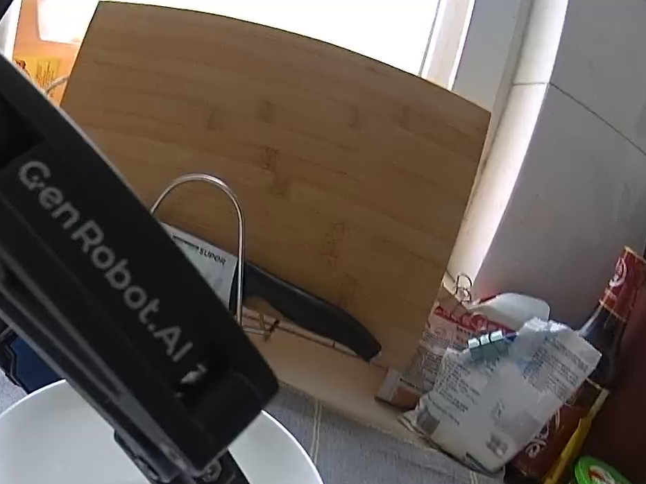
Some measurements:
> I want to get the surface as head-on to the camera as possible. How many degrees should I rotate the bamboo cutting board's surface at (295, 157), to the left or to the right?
Turn it 2 degrees left
